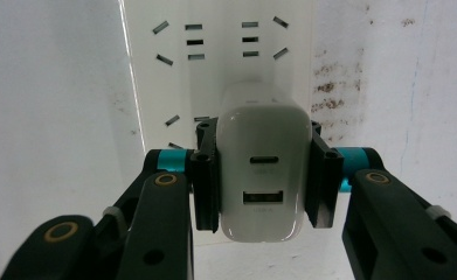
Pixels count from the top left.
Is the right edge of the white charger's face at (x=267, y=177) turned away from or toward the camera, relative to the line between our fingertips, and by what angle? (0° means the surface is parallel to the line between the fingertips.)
2° away from the camera

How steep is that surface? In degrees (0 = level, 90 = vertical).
5°

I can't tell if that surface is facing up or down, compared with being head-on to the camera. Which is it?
Down

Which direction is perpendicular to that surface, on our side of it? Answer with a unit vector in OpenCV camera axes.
x=0.02, y=0.31, z=-0.95

